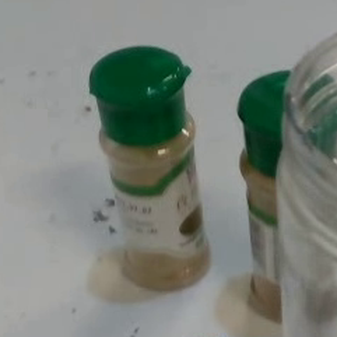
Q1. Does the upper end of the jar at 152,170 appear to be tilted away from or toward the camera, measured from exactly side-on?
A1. Toward

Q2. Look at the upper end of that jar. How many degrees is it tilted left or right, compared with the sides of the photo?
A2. 10 degrees left

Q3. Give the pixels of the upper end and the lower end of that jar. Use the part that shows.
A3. 130,47 and 172,289

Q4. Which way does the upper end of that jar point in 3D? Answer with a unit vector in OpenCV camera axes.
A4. (-0.12, -0.81, -0.58)

